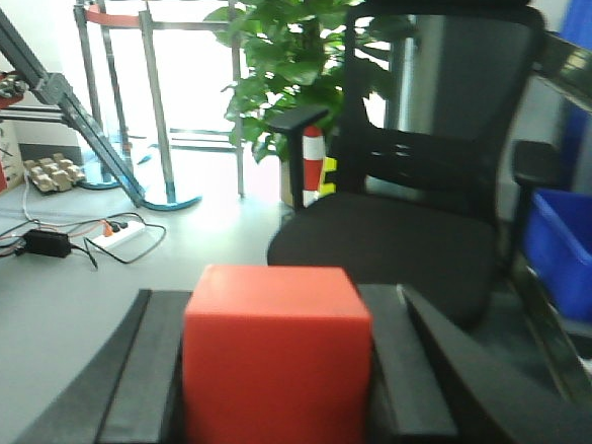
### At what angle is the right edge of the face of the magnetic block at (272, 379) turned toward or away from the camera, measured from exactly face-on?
away by 2°

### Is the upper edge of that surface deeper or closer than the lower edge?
closer

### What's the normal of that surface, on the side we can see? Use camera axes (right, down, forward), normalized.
x=0.08, y=0.28, z=-0.96

